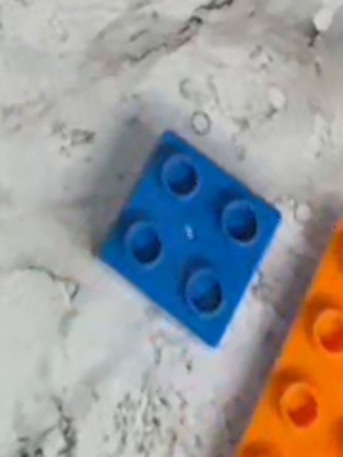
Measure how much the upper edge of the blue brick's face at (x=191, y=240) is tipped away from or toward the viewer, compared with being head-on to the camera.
Away from the viewer by 4°

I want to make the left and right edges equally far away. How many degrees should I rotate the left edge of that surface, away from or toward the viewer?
Turn it away from the viewer by 5°

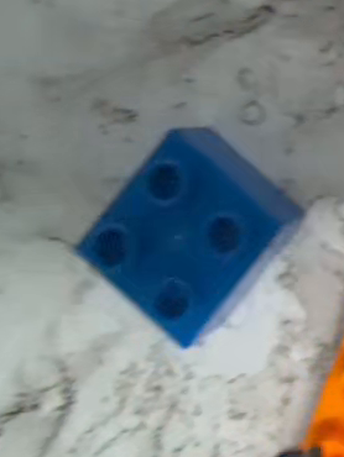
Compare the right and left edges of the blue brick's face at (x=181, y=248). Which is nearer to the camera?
The right edge

